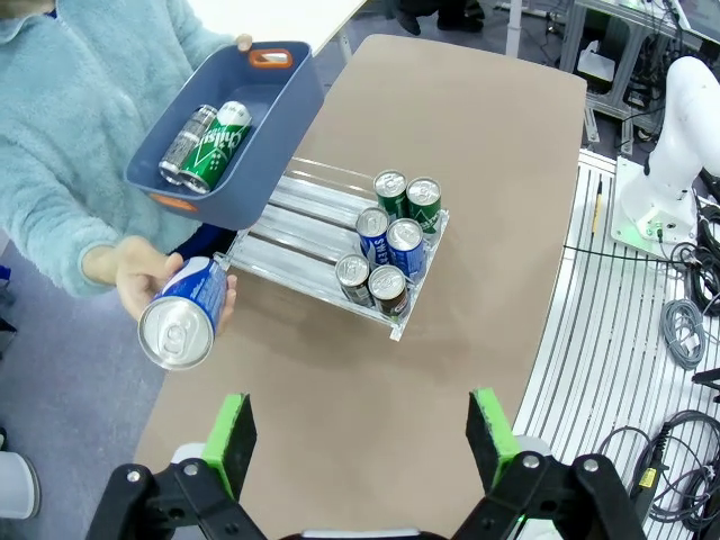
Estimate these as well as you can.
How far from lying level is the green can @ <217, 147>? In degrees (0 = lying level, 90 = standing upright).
1°
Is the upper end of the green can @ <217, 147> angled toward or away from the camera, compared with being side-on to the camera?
away
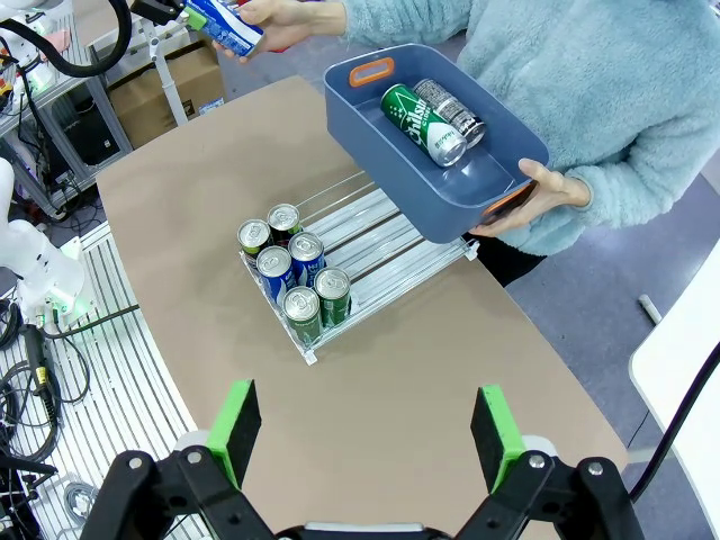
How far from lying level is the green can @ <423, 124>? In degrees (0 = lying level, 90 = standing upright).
1°
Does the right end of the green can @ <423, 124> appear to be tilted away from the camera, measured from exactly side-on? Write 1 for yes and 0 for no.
0
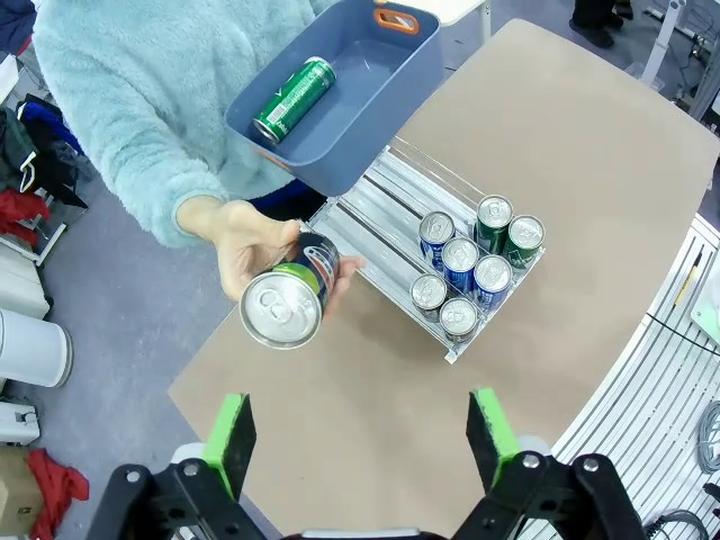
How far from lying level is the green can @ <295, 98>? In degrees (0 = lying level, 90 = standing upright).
1°
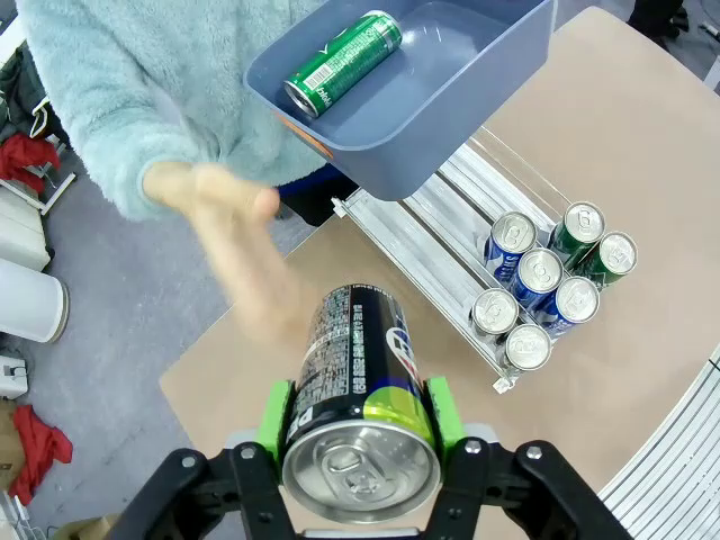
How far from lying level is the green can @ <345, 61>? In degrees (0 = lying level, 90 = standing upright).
3°
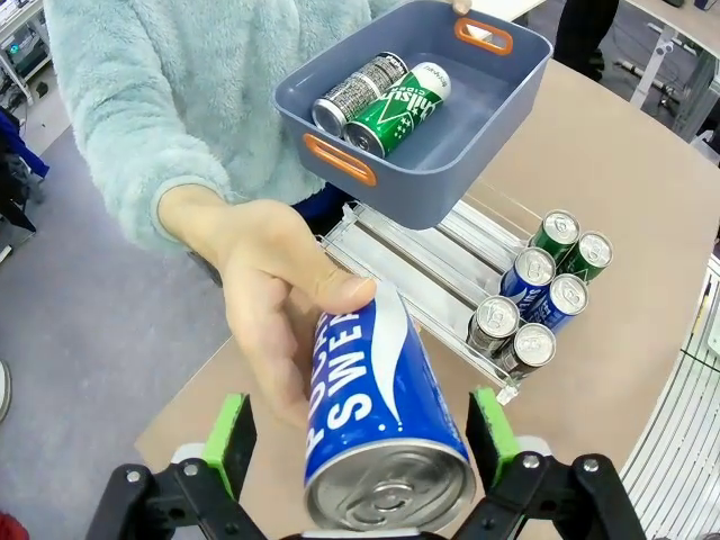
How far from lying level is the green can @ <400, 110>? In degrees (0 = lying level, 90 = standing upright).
1°
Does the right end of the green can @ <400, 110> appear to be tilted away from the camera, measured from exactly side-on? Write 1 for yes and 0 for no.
1
